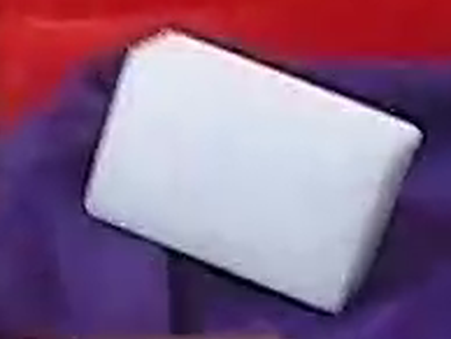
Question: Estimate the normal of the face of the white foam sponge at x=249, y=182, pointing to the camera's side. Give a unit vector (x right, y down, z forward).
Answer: [-0.31, 0.27, -0.91]

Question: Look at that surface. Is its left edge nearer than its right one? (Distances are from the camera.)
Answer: no

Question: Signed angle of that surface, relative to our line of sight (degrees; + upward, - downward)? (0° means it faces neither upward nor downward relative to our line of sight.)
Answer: -17

